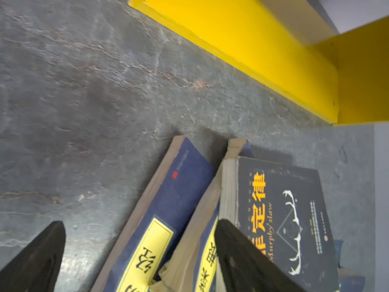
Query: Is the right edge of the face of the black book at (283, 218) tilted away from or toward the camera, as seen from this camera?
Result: away
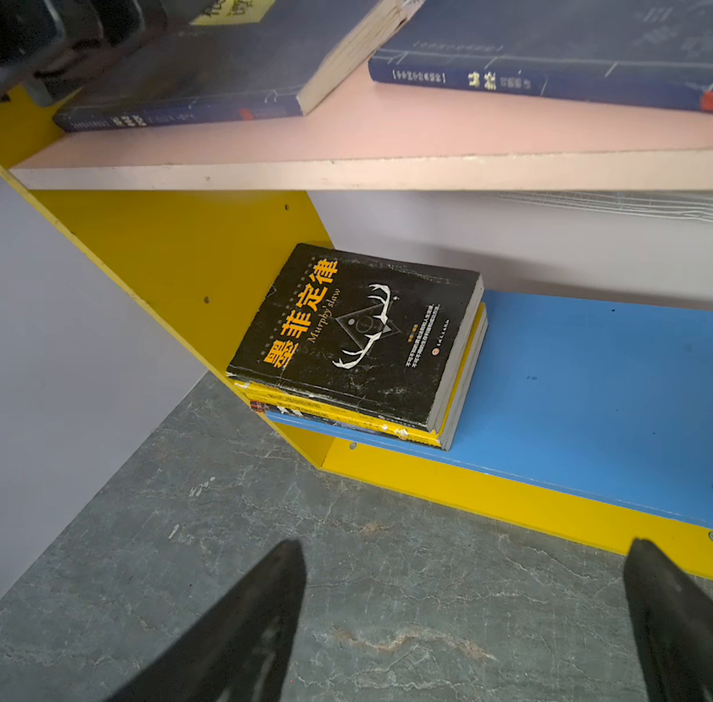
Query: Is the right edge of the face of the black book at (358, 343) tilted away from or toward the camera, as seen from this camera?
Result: toward
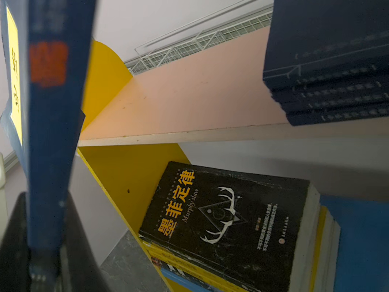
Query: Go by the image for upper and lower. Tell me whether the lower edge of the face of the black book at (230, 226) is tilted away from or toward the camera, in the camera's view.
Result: toward
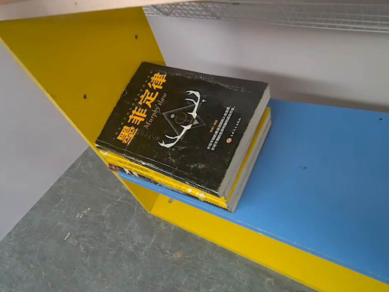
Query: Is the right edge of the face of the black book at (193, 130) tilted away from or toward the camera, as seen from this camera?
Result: toward
